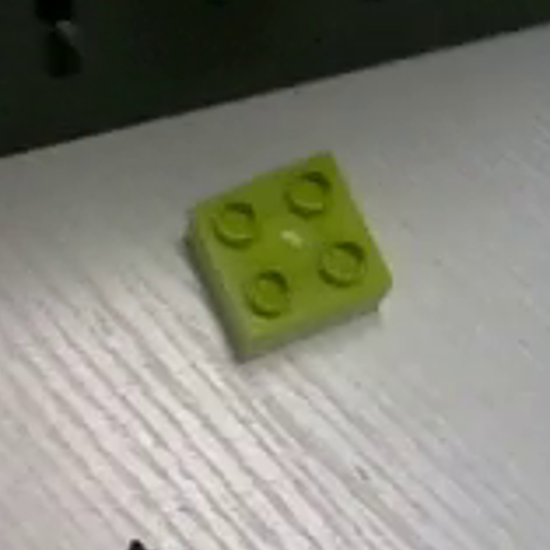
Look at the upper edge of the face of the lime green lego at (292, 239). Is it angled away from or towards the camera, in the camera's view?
Away from the camera.

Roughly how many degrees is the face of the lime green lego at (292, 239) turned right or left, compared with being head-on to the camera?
Right by 7 degrees.

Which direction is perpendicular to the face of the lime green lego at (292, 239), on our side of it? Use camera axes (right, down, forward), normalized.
[0.10, -0.28, -0.95]

